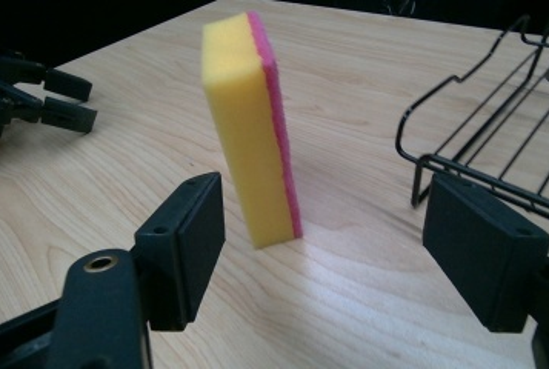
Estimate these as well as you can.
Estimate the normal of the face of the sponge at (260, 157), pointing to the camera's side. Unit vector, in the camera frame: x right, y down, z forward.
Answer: (0.13, 0.67, -0.73)
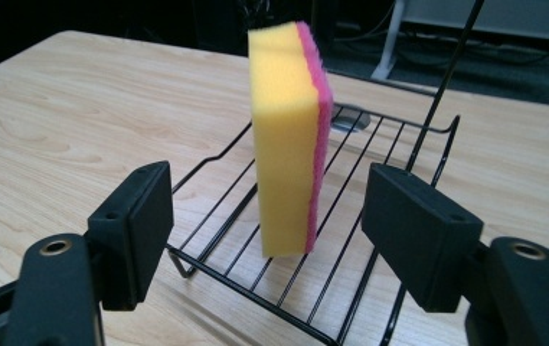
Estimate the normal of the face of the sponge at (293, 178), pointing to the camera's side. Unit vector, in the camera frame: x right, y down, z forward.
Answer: (0.04, 0.71, -0.70)
